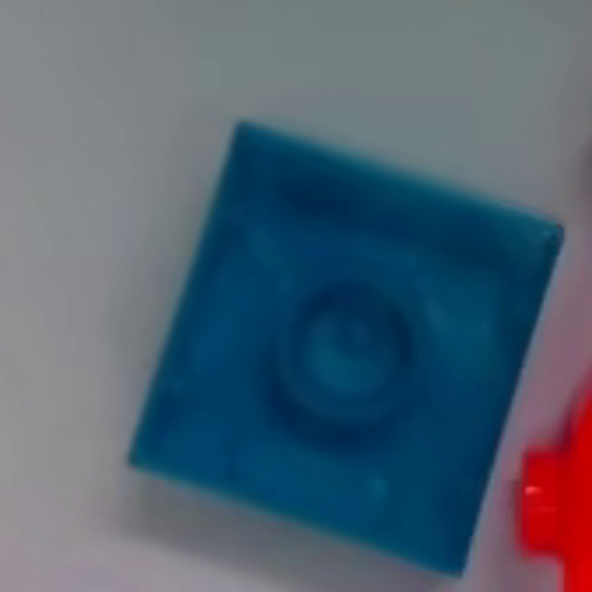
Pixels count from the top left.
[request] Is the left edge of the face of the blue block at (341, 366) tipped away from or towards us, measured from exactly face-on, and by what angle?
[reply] 6 degrees away
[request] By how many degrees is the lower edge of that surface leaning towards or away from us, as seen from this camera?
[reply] 6 degrees away
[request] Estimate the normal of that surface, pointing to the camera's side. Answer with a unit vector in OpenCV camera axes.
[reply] (-0.12, 0.07, -0.99)
